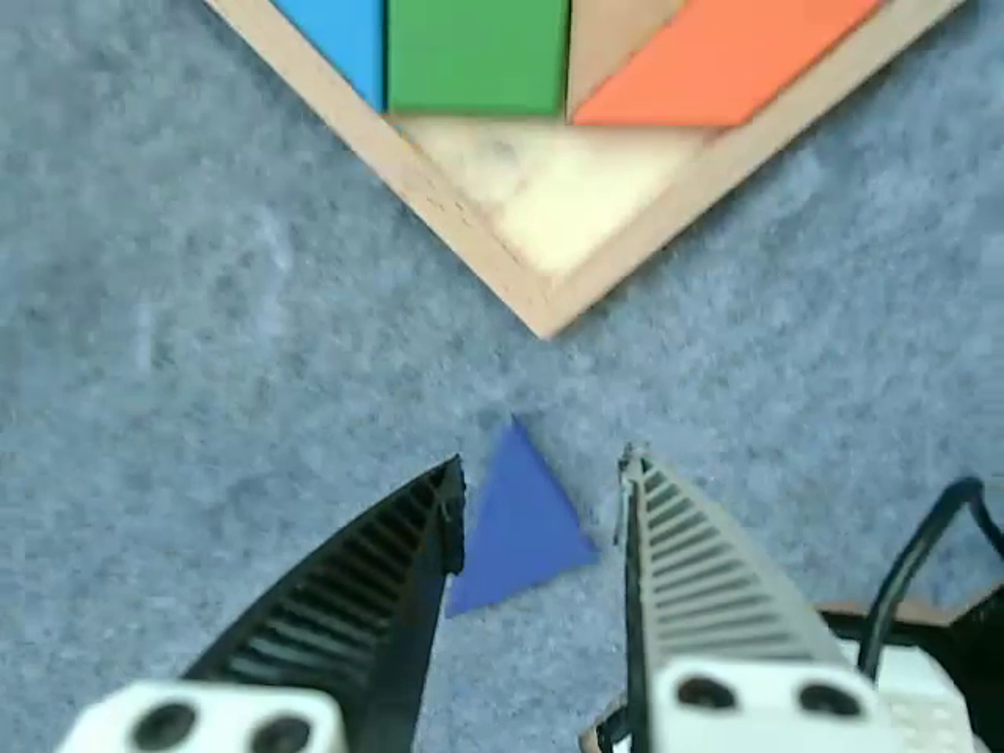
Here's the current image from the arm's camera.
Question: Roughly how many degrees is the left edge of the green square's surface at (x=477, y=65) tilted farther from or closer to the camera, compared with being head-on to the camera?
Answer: 6° farther from the camera

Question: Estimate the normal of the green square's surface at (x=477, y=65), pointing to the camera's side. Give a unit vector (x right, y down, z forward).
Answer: (-0.07, 0.35, -0.93)

